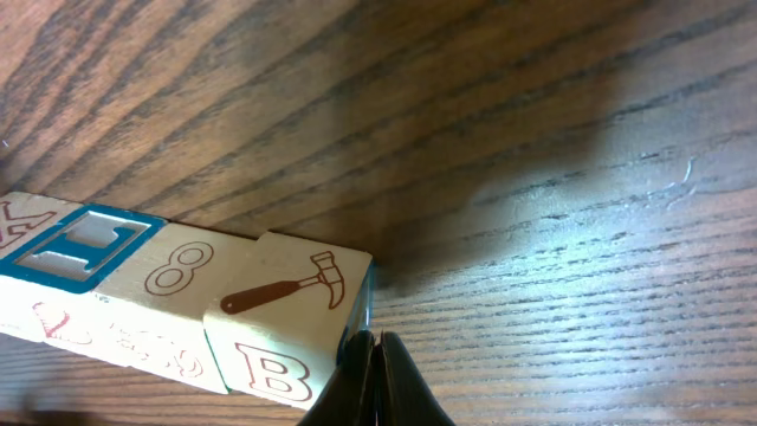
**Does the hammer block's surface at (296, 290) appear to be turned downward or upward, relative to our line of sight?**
up

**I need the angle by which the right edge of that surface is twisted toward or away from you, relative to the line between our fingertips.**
2 degrees away

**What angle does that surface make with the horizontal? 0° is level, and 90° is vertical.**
90 degrees

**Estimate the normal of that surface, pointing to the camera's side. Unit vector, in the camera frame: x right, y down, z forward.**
x=0.03, y=-0.81, z=-0.59

